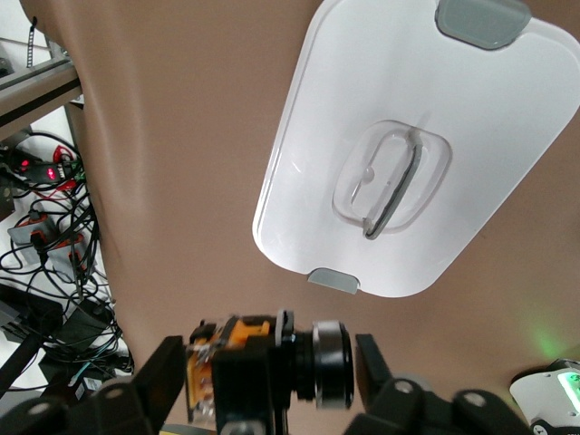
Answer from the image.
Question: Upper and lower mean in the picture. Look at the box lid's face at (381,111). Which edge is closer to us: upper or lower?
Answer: upper

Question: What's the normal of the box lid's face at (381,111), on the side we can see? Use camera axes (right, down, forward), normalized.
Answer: x=-0.12, y=0.61, z=-0.78

